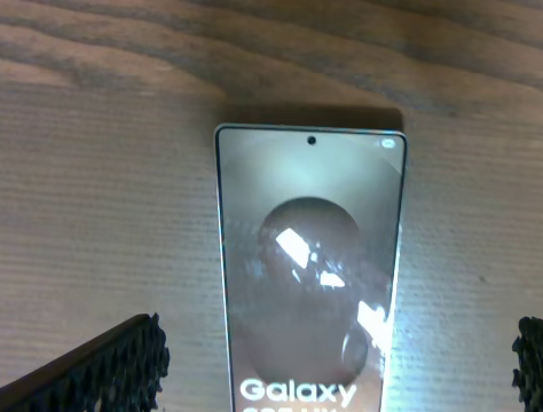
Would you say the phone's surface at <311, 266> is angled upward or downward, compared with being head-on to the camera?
Down
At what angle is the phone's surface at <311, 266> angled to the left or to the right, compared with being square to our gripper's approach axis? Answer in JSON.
{"direction": "right", "degrees": 2}
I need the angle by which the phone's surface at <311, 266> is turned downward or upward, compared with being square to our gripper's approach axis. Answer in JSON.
{"direction": "up", "degrees": 7}
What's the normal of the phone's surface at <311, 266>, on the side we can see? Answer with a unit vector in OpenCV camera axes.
[-0.16, 0.32, -0.93]
